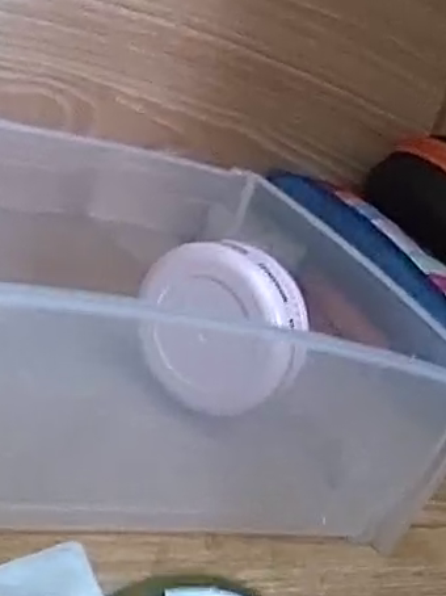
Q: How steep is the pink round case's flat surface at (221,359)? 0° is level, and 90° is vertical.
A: 83 degrees
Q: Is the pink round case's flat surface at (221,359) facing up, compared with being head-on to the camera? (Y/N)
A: N
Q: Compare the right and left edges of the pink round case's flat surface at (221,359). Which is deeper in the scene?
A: right
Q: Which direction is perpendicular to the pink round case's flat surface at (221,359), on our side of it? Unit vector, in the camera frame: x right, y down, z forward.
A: x=0.43, y=0.57, z=-0.70
